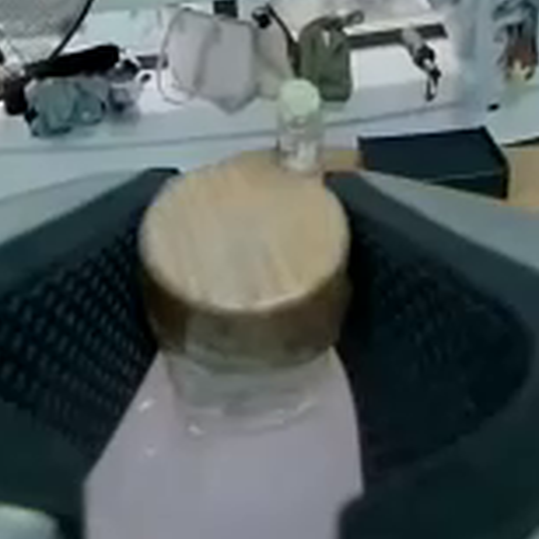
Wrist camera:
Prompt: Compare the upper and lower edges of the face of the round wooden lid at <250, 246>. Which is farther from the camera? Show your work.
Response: Normal (right, down, forward): [-0.03, -0.50, -0.86]
Result: Upper.

